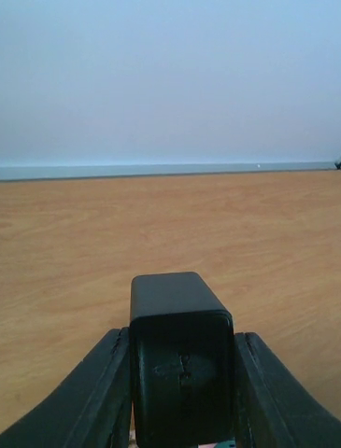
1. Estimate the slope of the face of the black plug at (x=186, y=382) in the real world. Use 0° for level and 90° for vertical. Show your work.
Normal (right, down, forward): [0.12, -0.05, -0.99]
Up: [0.40, -0.53, -0.75]
Result: 35 degrees
